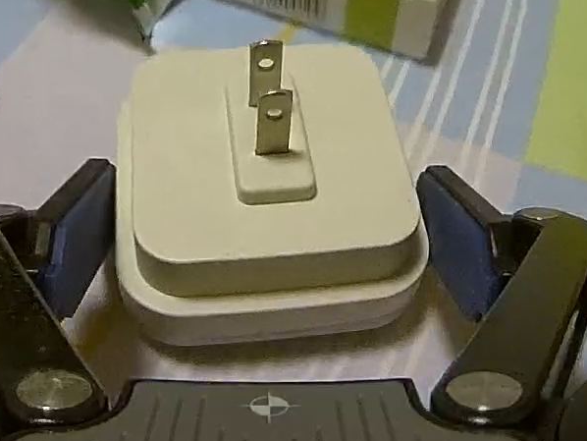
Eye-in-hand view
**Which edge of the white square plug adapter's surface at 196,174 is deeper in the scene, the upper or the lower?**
the upper edge

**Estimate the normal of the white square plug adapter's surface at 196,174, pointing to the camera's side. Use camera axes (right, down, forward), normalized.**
(0.06, -0.51, -0.86)

